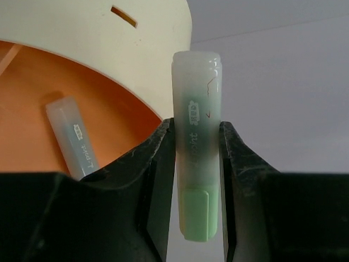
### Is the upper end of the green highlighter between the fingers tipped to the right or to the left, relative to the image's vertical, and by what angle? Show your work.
Ends: upper [196, 51]; lower [199, 241]
Result: left by 1°

